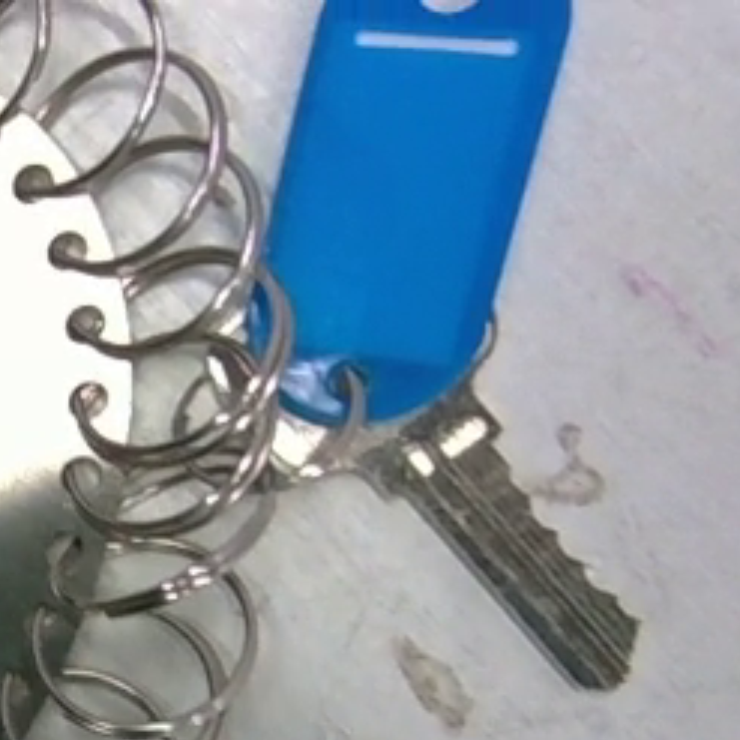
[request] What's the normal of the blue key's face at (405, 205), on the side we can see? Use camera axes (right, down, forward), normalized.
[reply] [0.16, -0.16, -0.97]
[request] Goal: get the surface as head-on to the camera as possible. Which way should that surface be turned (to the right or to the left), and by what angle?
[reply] Turn it 10 degrees left.
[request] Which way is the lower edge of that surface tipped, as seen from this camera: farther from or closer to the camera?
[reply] Closer.
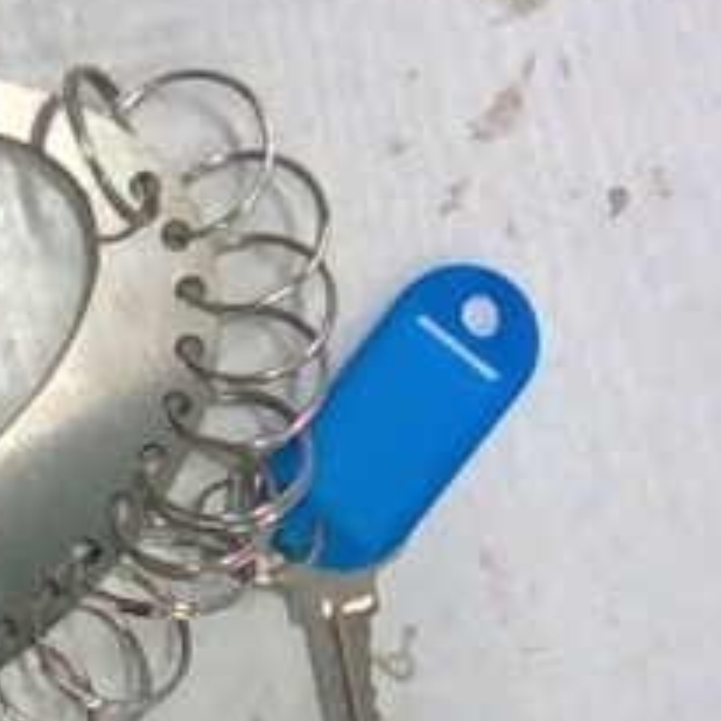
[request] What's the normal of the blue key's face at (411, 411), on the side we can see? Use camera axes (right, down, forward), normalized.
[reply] [0.39, -0.18, -0.90]
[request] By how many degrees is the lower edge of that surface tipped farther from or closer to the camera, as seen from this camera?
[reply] 10 degrees closer.
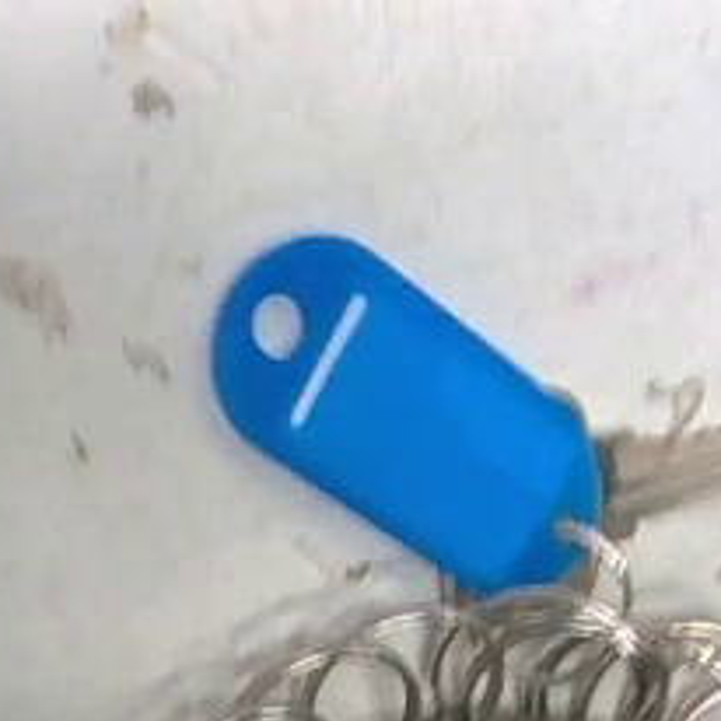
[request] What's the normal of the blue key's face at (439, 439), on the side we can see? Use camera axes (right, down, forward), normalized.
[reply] [0.48, 0.03, -0.88]
